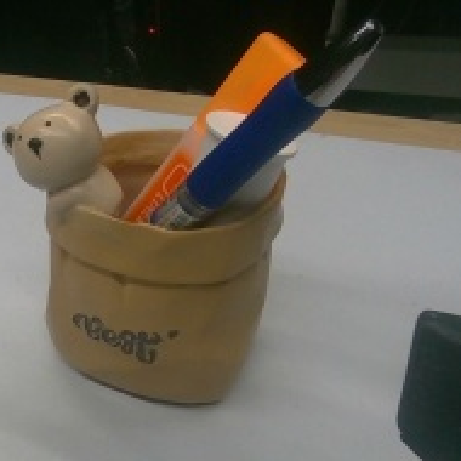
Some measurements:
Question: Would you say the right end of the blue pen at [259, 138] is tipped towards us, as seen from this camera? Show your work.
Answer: Ends: right [378, 24]; left [161, 232]
Axis, left to right (right, down, forward): [0.61, -0.51, -0.60]
Result: yes

